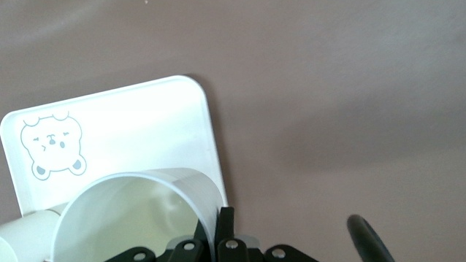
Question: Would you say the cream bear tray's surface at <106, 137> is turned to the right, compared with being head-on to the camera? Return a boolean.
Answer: False

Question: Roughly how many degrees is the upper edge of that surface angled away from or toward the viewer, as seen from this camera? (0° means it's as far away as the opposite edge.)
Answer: Toward by 14 deg.

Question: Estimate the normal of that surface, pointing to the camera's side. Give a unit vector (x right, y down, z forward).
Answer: (-0.22, 0.18, -0.96)

